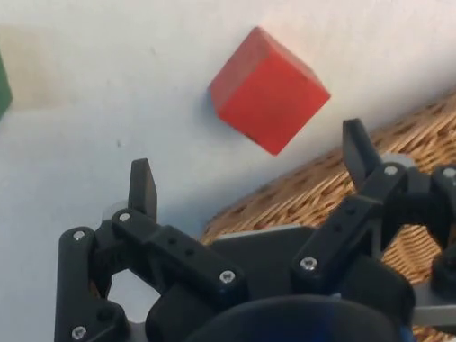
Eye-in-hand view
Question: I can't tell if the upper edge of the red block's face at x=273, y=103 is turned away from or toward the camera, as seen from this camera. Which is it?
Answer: Toward the camera.

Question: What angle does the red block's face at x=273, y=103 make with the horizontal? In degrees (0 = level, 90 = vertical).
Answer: 3 degrees.

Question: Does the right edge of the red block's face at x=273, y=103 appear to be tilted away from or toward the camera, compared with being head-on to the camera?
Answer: Away from the camera.

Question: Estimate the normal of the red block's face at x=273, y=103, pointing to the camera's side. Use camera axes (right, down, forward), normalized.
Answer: (0.08, 0.52, -0.85)

